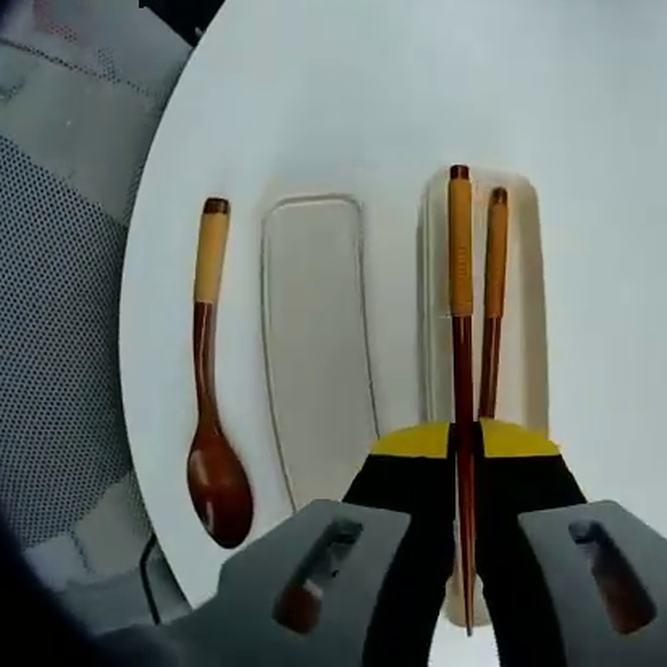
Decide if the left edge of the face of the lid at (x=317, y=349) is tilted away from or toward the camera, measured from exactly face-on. away from the camera
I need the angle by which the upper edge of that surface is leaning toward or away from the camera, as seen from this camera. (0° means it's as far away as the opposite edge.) 2° toward the camera
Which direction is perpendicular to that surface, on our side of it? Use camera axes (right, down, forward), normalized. (-0.20, 0.00, -0.98)
